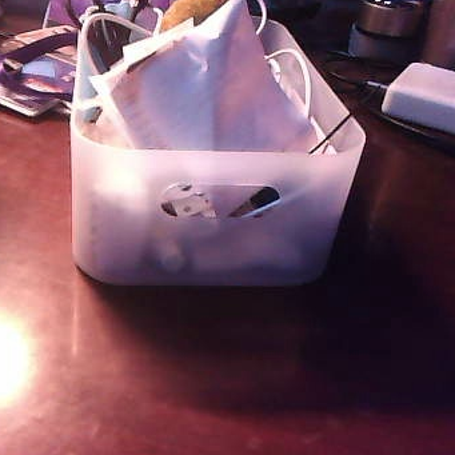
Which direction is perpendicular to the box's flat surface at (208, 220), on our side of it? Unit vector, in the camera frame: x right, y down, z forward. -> (0.17, 0.57, -0.80)
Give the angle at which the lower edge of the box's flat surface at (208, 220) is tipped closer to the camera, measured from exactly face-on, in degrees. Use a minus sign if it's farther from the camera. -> -35
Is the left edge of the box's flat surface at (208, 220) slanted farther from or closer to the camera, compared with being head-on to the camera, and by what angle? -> 10° closer
